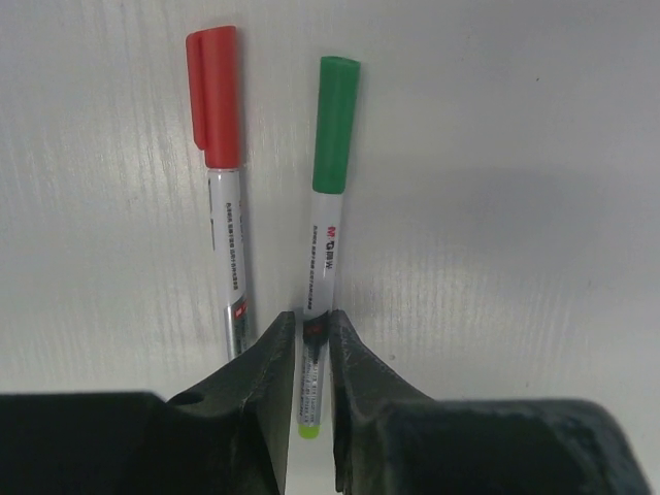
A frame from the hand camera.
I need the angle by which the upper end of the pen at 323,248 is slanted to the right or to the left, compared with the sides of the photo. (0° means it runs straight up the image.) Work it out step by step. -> Ends: upper 339,57; lower 307,438
Result: Right by 5 degrees.
